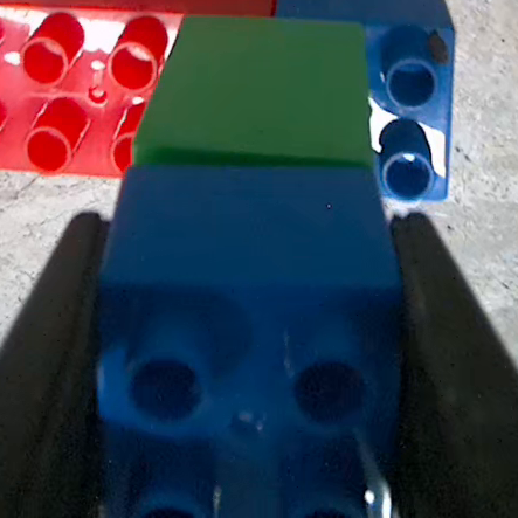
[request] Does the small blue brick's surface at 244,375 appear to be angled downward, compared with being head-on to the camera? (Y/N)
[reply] Y
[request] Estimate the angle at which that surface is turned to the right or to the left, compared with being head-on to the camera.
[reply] right by 1°
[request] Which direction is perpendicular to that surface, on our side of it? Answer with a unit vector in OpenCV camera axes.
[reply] [0.04, 0.44, -0.90]
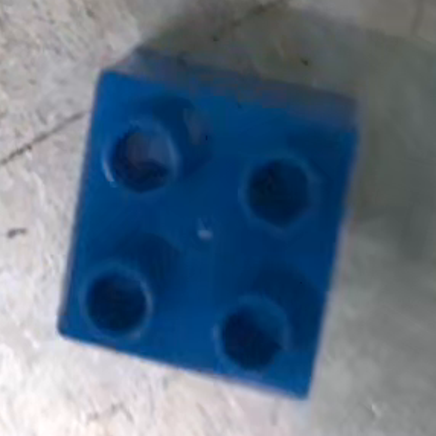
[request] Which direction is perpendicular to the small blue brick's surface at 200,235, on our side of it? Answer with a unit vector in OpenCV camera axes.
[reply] [-0.08, 0.25, -0.97]
